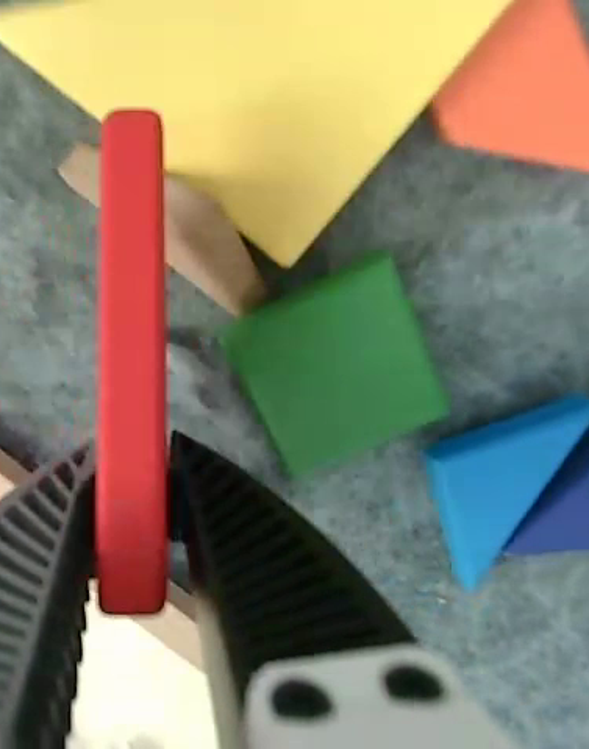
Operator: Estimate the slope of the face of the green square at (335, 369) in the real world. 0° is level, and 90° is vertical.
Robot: 1°.
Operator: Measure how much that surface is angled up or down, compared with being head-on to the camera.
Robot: 18° down.
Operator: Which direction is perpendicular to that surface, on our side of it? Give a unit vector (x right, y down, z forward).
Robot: x=0.10, y=0.31, z=-0.95
